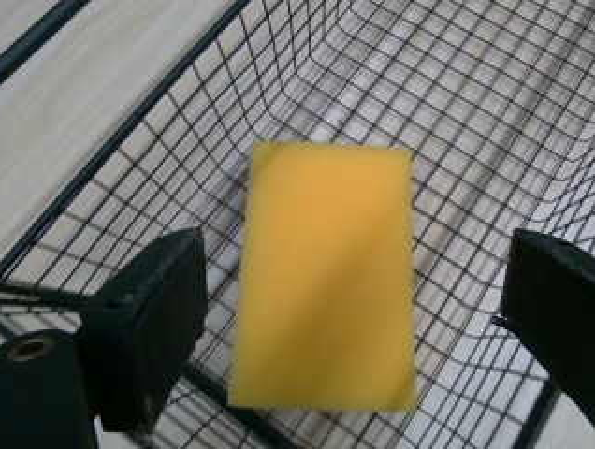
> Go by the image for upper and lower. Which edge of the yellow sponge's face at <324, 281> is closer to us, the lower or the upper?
lower
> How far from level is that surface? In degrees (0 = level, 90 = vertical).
4°
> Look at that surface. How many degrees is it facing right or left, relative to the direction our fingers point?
2° right
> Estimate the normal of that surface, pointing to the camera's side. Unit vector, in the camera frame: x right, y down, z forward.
x=-0.03, y=-0.30, z=-0.95
